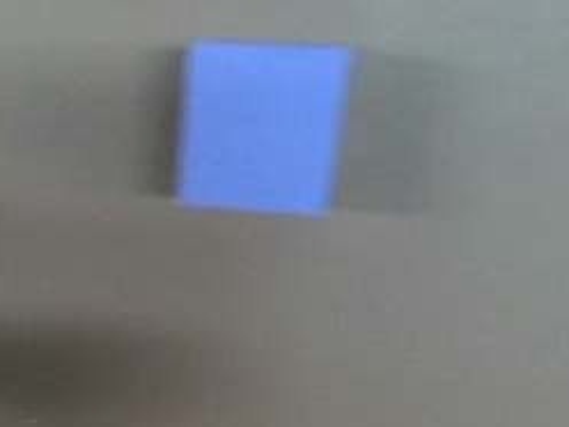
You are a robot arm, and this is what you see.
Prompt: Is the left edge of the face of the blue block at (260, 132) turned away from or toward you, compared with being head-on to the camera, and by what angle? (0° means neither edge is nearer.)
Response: 6° away

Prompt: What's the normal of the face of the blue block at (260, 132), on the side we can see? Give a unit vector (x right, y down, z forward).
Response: [-0.08, 0.21, -0.97]

